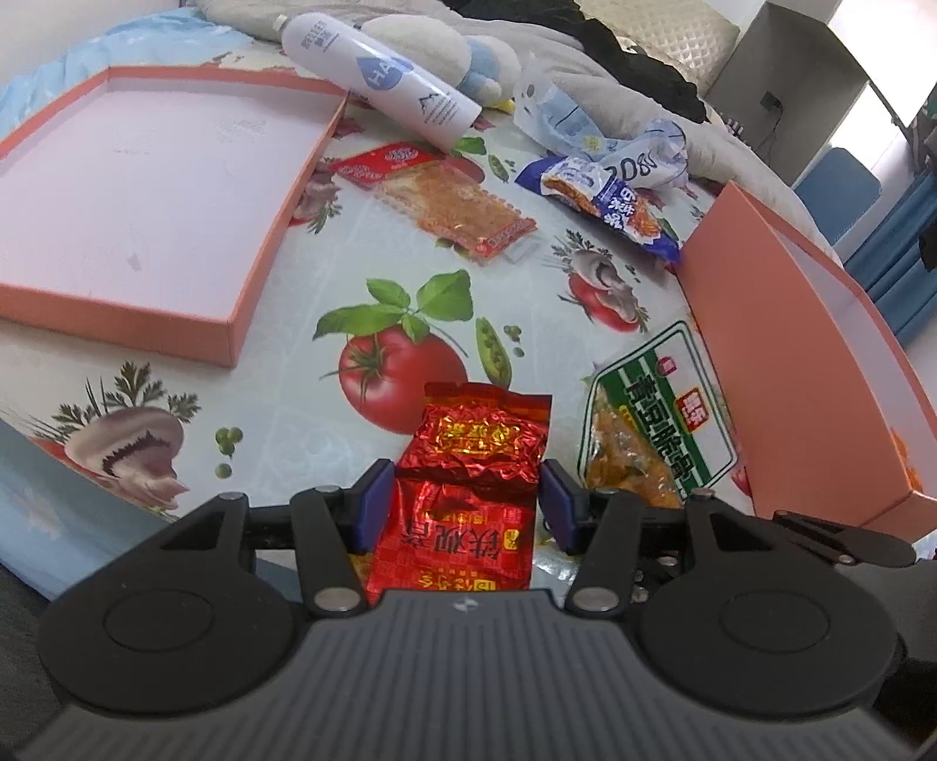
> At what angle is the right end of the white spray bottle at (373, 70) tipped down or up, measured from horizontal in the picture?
down by 33°
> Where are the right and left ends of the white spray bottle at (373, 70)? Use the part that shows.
(464, 134) and (280, 16)
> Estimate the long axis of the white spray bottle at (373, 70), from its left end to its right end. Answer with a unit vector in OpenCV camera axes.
(0.78, 0.52, 0.36)
